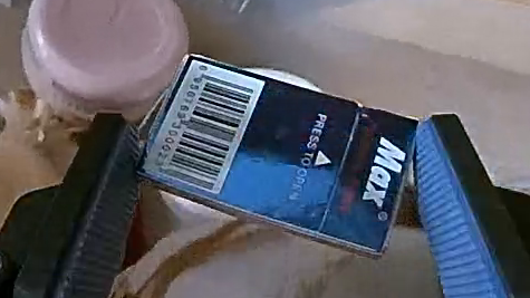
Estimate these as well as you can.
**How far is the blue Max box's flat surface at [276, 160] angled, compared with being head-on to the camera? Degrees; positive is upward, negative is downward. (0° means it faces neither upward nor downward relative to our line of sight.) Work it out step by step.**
Normal (right, down, forward): x=-0.01, y=-0.36, z=-0.93
Result: 20

